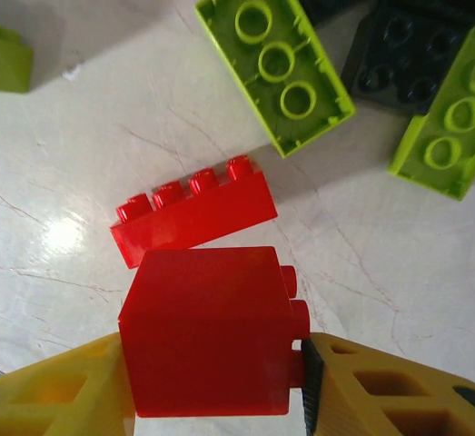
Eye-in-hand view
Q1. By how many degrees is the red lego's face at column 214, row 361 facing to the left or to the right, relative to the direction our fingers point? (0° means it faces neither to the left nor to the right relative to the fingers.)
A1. Right by 1°.

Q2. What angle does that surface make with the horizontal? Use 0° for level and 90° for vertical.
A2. 4°.

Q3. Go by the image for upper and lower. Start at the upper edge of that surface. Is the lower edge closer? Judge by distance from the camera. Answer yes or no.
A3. No.

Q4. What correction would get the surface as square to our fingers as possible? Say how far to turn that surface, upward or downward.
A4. Turn it down by 7°.

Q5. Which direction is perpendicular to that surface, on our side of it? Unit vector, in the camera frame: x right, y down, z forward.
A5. (0.06, 0.33, -0.94)

